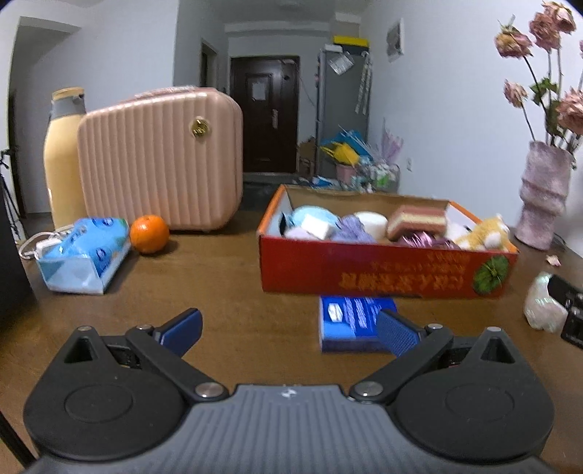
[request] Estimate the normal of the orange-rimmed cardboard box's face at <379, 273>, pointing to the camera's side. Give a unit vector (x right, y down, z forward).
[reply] (-0.08, 0.44, -0.89)
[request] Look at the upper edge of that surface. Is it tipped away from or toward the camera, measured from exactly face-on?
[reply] Toward
